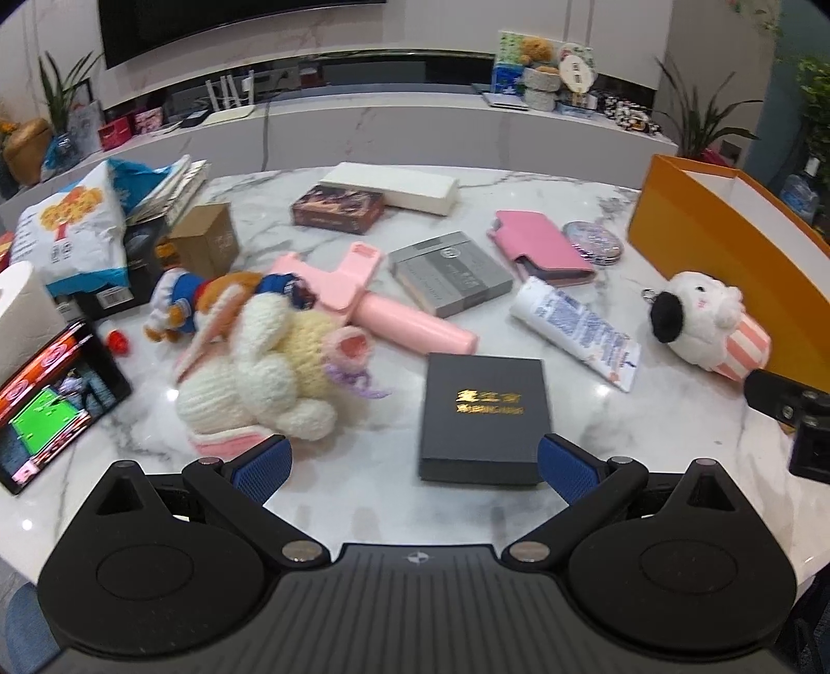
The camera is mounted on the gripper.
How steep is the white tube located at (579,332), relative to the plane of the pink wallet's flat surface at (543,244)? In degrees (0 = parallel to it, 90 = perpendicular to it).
8°

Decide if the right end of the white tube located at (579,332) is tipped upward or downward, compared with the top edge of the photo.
Down

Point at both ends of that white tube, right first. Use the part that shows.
(639,377) and (518,290)

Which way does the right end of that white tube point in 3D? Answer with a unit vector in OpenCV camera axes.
x=0.81, y=0.56, z=-0.19

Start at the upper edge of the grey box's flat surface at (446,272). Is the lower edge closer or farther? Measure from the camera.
Closer

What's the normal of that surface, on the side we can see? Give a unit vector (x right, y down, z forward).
x=0.03, y=-0.65, z=-0.76

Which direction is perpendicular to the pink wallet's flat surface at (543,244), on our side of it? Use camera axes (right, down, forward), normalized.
x=0.13, y=-0.68, z=-0.73

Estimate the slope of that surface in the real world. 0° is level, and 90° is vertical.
6°

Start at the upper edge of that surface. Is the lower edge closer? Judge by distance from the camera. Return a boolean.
True

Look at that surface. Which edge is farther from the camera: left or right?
Right

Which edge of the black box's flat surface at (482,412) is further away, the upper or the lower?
Upper

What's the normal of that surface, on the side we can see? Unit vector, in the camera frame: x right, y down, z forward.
x=0.00, y=-0.68, z=-0.73

